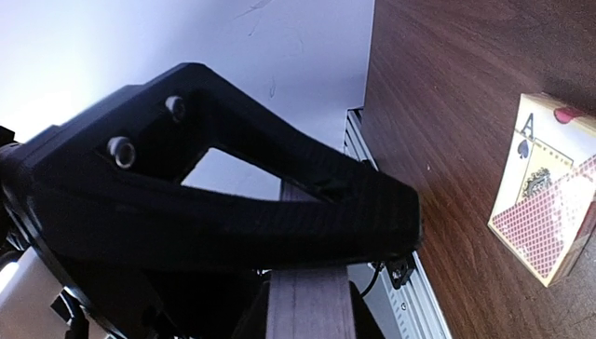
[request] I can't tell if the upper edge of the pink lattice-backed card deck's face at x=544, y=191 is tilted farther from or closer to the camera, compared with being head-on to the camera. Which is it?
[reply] closer
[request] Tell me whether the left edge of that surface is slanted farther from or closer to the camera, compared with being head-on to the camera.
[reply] farther
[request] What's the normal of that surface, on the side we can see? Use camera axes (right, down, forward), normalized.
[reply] (-0.99, 0.10, -0.11)
